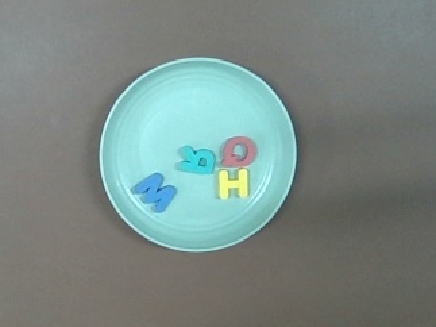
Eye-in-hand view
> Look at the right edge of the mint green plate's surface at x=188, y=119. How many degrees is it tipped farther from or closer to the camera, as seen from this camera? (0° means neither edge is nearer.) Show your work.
Normal (right, down, forward): [0.10, 0.13, -0.99]
Result: Farther by 2°
